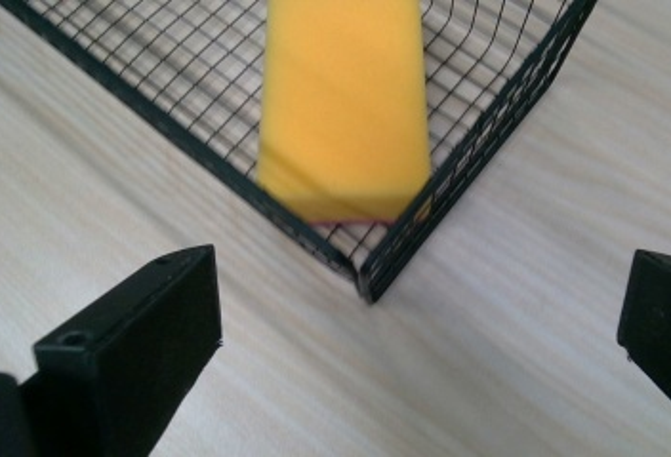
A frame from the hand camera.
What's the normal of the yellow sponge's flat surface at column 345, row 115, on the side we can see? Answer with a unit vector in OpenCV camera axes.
[-0.13, -0.29, -0.95]
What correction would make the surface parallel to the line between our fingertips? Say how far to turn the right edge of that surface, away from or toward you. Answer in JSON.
{"turn": "away", "degrees": 2}
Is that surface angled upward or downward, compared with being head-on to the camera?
up
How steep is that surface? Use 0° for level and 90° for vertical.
1°
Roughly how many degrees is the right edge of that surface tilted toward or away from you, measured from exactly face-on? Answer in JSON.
{"direction": "toward", "degrees": 7}
